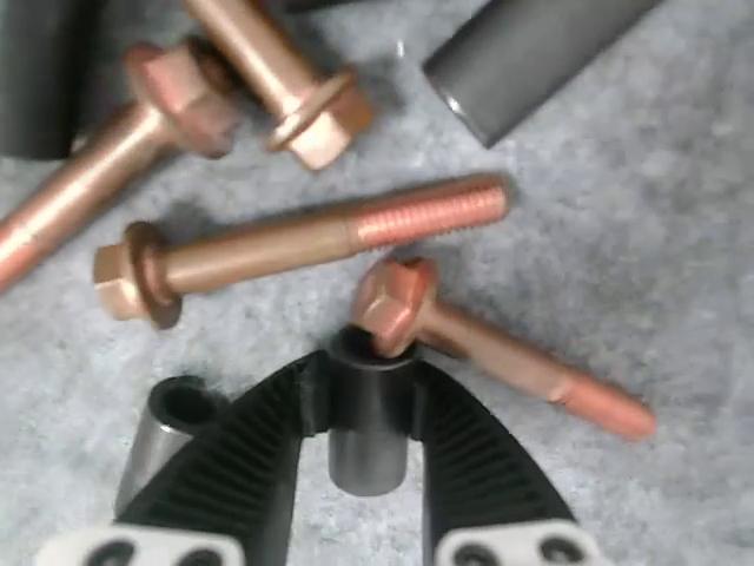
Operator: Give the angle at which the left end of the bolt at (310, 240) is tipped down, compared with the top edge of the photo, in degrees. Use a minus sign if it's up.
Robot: 14
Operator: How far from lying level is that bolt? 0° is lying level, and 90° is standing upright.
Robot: 4°
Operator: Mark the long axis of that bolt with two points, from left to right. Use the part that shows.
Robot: (97, 292) and (506, 192)
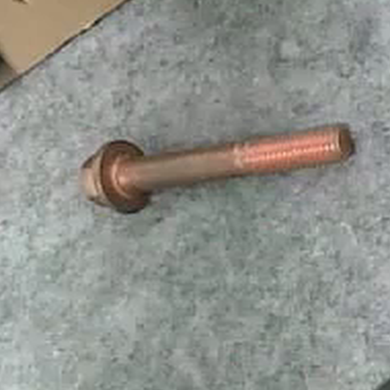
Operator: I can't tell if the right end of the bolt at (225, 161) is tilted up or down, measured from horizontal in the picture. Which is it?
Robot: up
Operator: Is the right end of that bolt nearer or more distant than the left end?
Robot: nearer
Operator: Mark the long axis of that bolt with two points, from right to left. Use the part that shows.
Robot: (353, 140) and (83, 185)
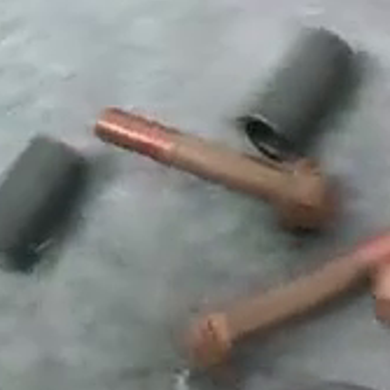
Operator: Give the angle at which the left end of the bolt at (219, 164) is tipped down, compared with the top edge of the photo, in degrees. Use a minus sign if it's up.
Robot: -20
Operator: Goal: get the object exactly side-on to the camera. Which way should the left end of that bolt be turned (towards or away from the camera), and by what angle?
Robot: turn it towards the camera by 35°
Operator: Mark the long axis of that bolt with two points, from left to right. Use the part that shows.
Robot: (97, 119) and (337, 208)
